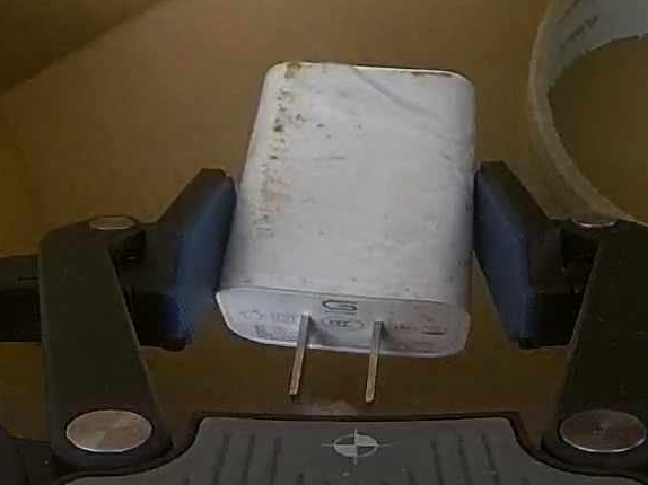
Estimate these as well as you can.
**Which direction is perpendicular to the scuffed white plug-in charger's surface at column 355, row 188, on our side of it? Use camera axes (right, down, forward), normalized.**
[-0.05, -0.44, -0.89]

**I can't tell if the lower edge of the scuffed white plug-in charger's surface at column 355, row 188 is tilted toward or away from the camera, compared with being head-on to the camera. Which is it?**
toward the camera

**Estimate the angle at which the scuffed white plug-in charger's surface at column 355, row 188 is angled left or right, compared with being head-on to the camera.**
1° left

